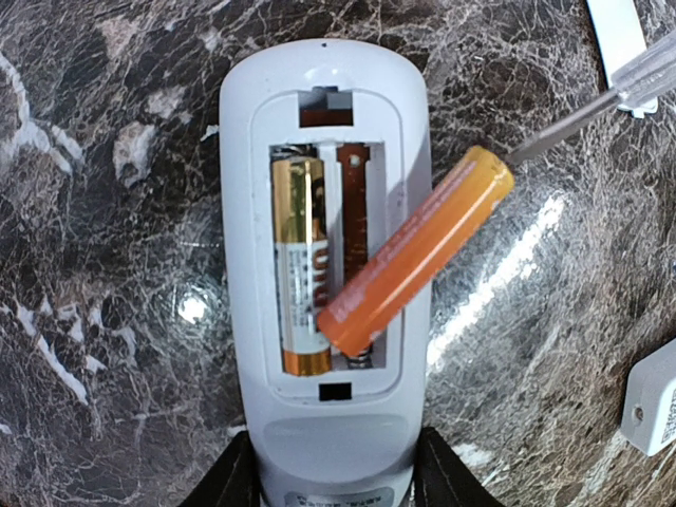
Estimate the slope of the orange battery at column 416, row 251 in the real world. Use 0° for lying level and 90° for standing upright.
9°.
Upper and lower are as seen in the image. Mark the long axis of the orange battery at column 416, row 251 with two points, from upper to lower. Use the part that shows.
column 497, row 158 and column 330, row 341
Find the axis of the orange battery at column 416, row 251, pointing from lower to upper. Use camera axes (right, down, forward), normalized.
(0.64, -0.73, -0.22)
